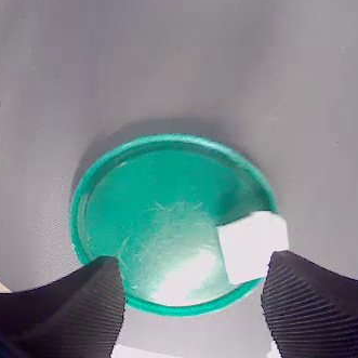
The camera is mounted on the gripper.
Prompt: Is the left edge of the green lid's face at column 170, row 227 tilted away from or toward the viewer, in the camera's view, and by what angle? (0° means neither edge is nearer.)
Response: 0 degrees.

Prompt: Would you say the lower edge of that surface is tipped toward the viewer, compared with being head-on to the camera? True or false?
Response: False.

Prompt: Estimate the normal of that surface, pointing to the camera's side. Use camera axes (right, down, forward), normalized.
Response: [0.02, 0.18, -0.98]

